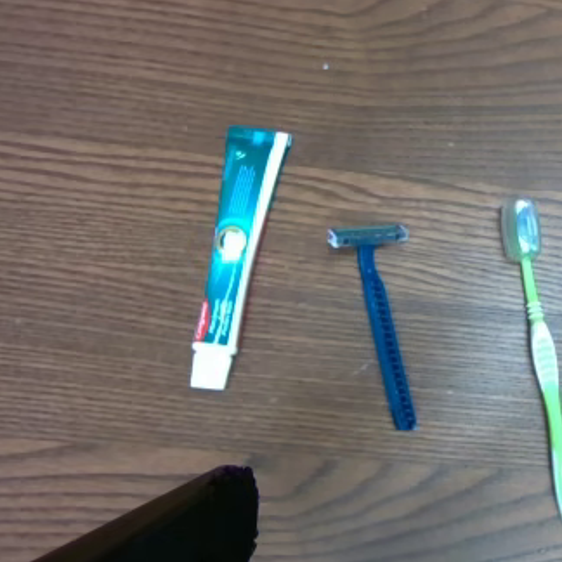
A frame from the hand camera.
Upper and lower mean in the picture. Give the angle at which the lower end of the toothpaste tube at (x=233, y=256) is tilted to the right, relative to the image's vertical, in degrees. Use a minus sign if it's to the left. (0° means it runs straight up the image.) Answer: -12
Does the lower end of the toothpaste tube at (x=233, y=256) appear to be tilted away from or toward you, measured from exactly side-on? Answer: Toward me.
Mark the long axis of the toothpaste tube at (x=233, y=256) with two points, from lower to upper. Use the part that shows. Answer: (x=205, y=389) and (x=261, y=126)
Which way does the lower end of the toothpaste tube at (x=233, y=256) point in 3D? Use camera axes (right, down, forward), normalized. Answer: (-0.18, 0.96, -0.20)
